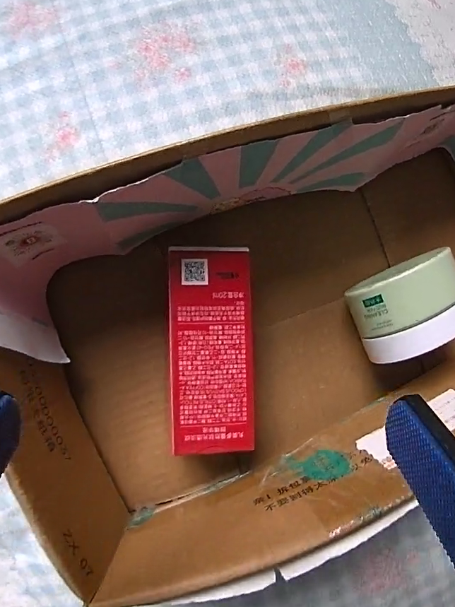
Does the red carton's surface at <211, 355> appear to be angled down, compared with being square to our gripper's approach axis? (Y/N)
N

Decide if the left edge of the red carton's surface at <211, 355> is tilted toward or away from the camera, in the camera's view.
toward

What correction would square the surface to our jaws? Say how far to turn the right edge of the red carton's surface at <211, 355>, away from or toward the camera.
turn it toward the camera by 8 degrees

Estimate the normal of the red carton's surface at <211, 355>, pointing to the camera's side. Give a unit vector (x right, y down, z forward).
x=0.20, y=-0.08, z=-0.98

